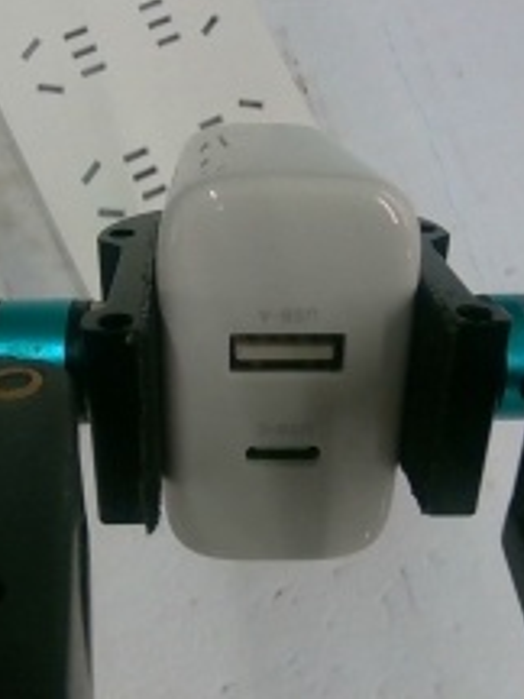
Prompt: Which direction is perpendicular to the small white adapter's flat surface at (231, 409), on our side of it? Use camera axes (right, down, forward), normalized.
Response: [-0.02, 0.36, -0.93]

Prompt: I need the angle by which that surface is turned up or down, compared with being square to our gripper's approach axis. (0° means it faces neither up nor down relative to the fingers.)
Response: 0°.

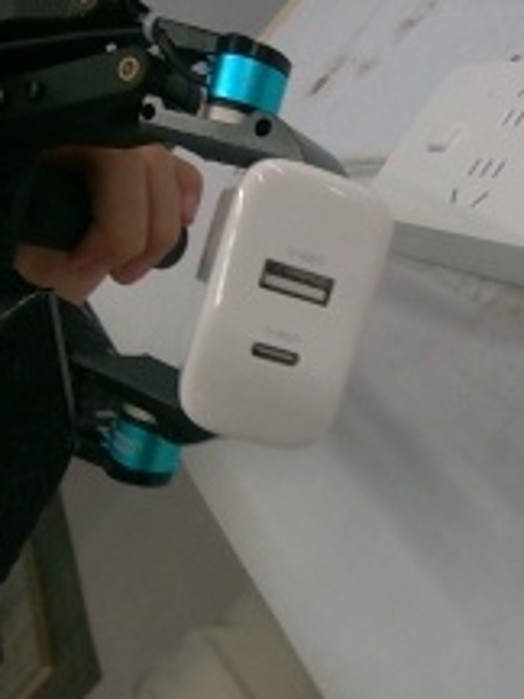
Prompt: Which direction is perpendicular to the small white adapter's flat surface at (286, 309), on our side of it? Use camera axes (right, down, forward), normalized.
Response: [0.02, 0.18, -0.98]

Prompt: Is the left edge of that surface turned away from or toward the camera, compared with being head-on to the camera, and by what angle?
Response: Toward the camera by 3°.

